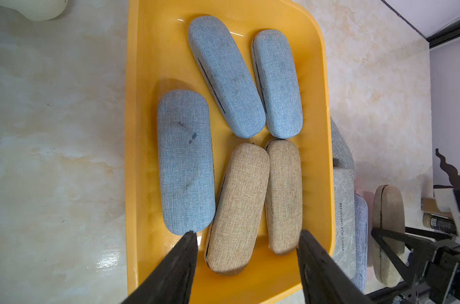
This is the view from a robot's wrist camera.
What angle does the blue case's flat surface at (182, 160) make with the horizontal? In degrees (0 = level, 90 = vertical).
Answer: 12 degrees
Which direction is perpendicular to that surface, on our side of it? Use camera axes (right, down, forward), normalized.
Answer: x=0.15, y=-0.03, z=-0.99
